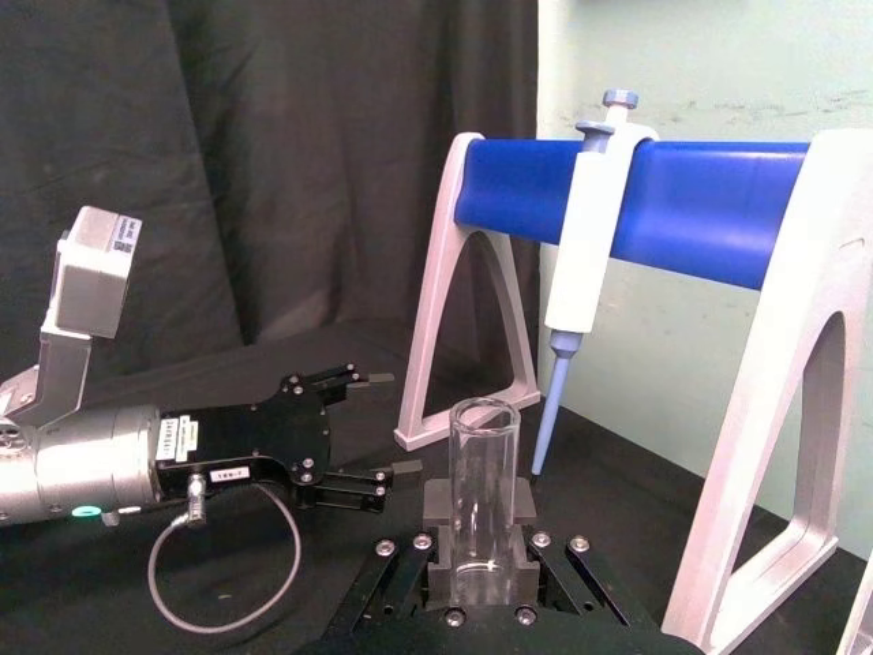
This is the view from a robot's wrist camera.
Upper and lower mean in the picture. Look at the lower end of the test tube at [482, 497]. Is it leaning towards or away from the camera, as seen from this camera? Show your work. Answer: Ends: lower [479, 607]; upper [484, 397]
Axis, upper to lower (right, down, forward): (-0.01, 0.99, 0.14)
Result: away from the camera
